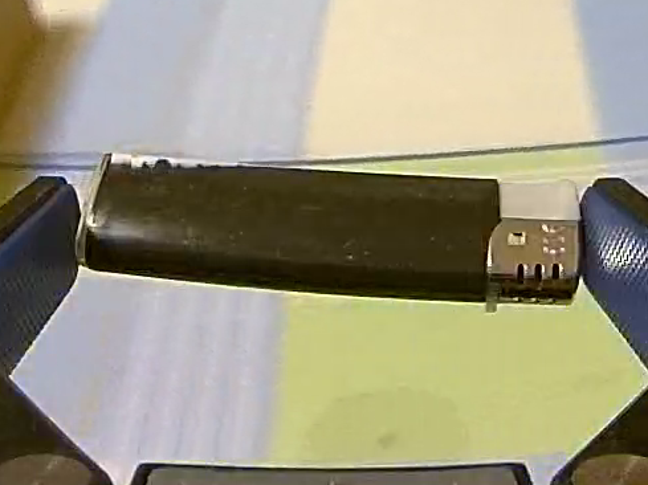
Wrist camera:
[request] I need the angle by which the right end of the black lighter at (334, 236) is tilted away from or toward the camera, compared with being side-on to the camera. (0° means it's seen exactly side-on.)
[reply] Toward by 6 degrees
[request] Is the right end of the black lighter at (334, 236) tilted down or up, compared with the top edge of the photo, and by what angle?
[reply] Down by 5 degrees
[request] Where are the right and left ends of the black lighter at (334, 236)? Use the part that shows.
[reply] (581, 252) and (88, 209)
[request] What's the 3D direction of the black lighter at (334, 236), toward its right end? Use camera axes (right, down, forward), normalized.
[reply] (0.99, 0.09, -0.11)
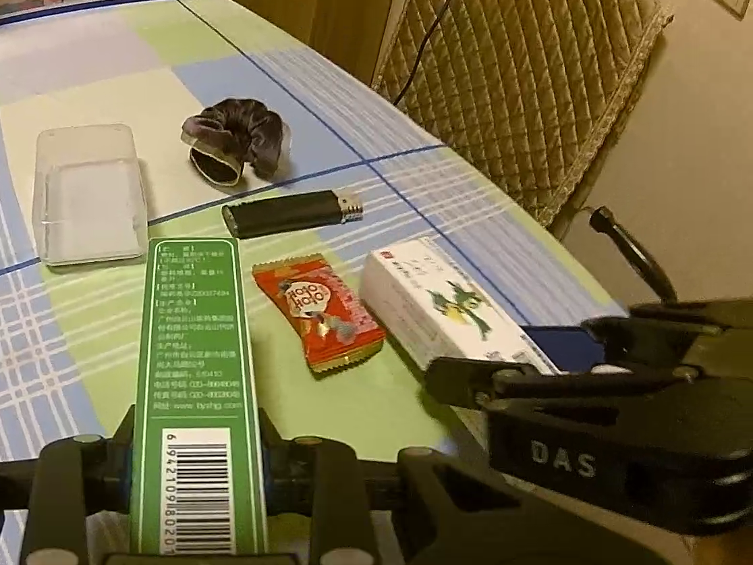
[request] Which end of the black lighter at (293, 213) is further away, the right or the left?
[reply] Right
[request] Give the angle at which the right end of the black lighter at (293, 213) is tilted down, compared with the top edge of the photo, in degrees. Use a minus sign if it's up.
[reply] -9
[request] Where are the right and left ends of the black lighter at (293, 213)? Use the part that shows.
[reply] (362, 202) and (223, 225)
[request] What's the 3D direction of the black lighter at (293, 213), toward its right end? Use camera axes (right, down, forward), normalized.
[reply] (0.82, -0.20, 0.53)
